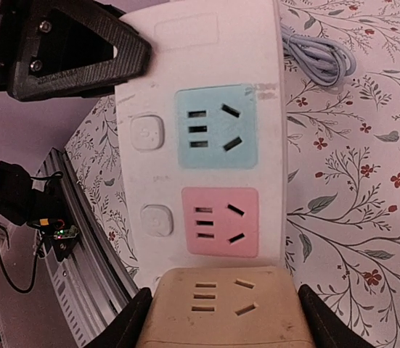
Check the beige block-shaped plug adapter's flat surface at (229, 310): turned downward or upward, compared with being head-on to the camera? Up.
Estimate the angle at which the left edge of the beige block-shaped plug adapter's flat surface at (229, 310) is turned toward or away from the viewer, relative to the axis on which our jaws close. 0°.
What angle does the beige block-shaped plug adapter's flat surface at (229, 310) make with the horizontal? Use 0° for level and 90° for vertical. 52°.
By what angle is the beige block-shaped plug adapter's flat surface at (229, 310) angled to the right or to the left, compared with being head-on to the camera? Left by 1°.
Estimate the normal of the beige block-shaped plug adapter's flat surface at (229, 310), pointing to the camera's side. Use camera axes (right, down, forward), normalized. (-0.05, -0.96, -0.28)
